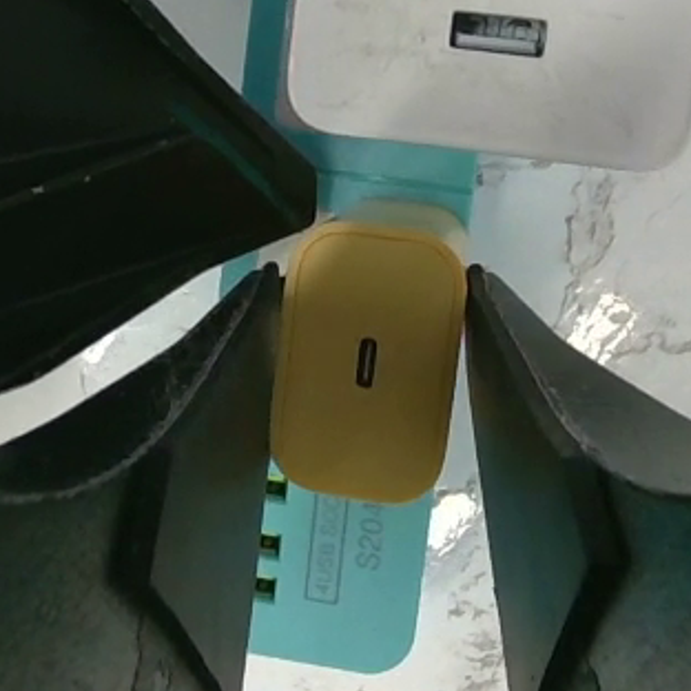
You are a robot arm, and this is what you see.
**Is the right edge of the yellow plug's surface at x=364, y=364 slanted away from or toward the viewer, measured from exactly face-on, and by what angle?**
6° toward

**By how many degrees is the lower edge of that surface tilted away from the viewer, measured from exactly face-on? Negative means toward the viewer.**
15

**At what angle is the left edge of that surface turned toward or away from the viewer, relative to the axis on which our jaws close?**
5° away

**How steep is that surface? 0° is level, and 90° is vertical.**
1°

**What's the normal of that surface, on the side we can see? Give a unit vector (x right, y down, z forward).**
[-0.12, 0.25, -0.96]

